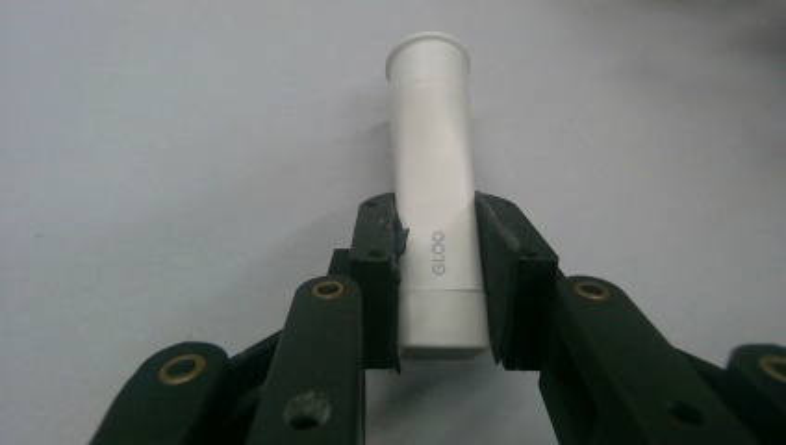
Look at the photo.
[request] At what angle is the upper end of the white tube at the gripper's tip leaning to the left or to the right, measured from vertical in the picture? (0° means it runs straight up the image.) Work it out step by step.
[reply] Ends: upper column 423, row 33; lower column 445, row 357
Result: 4° left.
